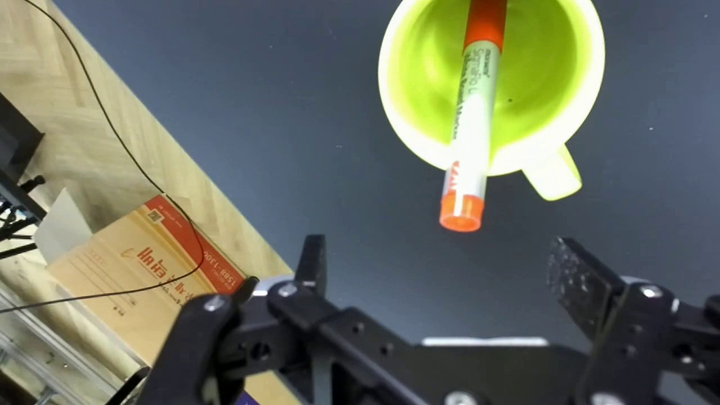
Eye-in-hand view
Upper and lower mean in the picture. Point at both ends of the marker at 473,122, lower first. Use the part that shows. 460,231 and 487,0
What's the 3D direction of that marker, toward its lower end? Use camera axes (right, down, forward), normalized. [-0.20, 0.91, -0.36]
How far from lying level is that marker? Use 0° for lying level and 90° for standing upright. 51°
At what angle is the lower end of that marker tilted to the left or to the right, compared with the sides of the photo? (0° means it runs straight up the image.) left by 7°
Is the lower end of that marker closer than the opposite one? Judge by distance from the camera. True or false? true
